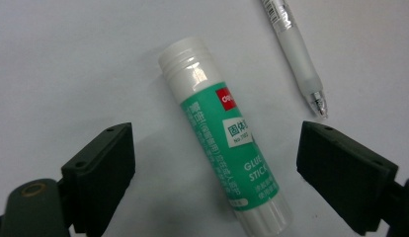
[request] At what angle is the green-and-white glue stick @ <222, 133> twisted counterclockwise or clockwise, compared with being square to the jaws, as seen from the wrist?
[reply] 30 degrees CCW
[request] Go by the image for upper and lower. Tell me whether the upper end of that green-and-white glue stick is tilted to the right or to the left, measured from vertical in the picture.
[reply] left
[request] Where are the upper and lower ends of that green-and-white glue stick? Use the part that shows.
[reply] <173, 43> and <277, 234>
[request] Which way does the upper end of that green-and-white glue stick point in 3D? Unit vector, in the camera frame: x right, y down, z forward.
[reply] [-0.47, -0.88, 0.05]
